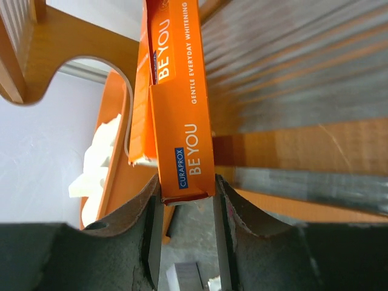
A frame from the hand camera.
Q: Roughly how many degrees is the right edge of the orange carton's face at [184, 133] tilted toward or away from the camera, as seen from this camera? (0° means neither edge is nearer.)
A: away from the camera by 4°
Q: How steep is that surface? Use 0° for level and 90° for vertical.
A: 65°
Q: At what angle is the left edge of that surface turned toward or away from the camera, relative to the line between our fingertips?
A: toward the camera by 6°
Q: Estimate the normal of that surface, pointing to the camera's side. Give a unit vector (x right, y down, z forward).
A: x=0.11, y=-0.06, z=-0.99
